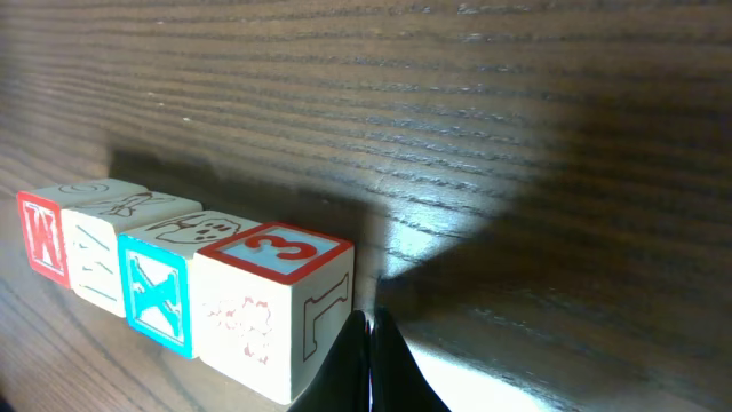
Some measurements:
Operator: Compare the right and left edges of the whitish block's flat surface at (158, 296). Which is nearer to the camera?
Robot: the right edge
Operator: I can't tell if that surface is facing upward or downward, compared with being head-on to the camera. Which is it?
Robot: downward
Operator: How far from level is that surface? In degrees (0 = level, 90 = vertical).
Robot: 1 degree
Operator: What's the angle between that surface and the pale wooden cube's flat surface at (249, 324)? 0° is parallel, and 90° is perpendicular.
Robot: 1 degree
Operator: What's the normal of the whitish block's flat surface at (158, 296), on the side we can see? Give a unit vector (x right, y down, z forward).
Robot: (-0.46, 0.20, -0.87)
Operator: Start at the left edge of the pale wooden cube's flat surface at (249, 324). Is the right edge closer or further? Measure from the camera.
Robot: closer
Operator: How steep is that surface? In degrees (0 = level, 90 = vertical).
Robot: 2 degrees
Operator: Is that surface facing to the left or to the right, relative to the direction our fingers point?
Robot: to the left
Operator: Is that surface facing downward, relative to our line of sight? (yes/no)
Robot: yes
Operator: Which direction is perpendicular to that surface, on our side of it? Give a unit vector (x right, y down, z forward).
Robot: (-0.44, 0.21, -0.88)
